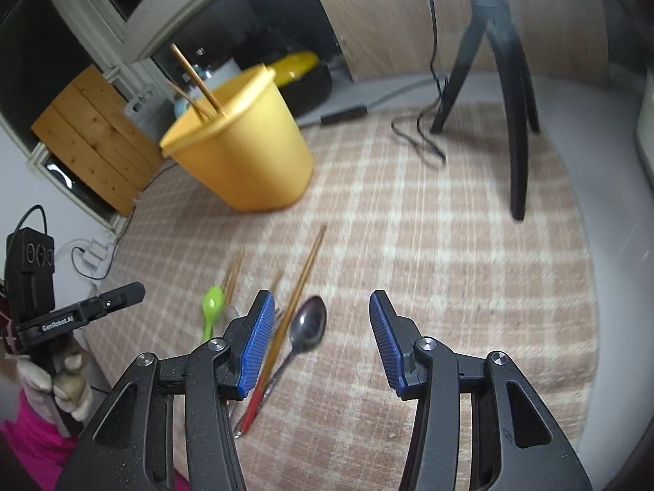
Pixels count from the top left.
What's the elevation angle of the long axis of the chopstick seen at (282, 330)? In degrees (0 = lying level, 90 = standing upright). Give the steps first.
Ends: lower (241, 433); upper (324, 224)
Axis, upper to lower (right, down, forward): x=-0.32, y=0.86, z=-0.39
Up: x=-0.38, y=-0.47, z=-0.79
Result: 2 degrees.

